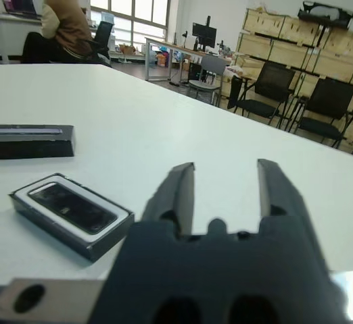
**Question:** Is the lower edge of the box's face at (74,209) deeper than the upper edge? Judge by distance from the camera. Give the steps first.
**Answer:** Normal (right, down, forward): (0.12, -0.86, -0.49)
Result: no

